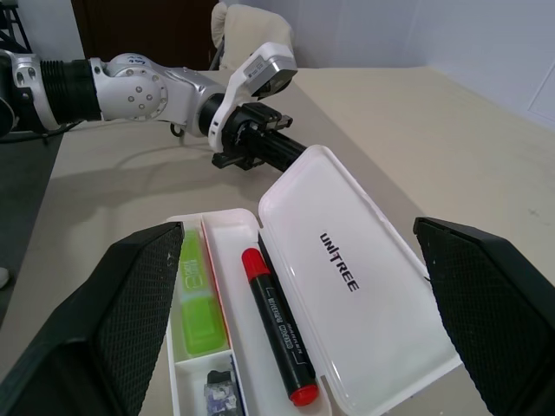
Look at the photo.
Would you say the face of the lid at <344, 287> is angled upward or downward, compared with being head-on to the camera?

Up.

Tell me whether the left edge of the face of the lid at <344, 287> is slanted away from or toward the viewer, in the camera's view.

Away.

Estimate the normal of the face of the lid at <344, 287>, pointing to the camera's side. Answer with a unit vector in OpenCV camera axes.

x=-0.70, y=-0.35, z=-0.62

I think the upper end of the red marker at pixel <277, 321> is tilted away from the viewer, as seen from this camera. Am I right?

Yes.

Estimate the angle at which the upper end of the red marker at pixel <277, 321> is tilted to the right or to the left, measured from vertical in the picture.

22 deg left.

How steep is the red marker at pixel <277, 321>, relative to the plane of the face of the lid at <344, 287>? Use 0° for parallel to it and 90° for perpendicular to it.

1 deg.

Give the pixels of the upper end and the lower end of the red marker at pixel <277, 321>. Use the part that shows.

<247, 249> and <310, 403>

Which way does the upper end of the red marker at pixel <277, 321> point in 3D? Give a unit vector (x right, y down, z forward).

x=-0.35, y=-0.62, z=0.71

